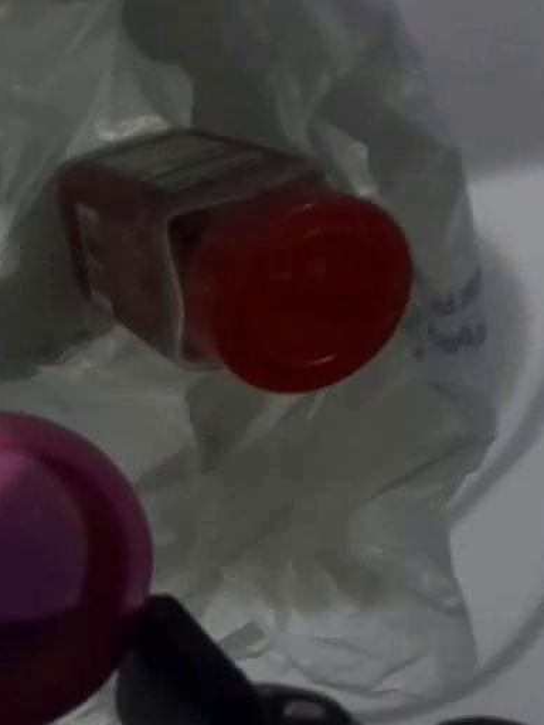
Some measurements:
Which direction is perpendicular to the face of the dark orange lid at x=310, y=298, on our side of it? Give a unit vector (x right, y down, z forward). (0.41, 0.31, -0.86)
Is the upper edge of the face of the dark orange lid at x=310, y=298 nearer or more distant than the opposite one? nearer
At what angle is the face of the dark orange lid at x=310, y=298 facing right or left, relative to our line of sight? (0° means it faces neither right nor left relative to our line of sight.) 27 degrees right
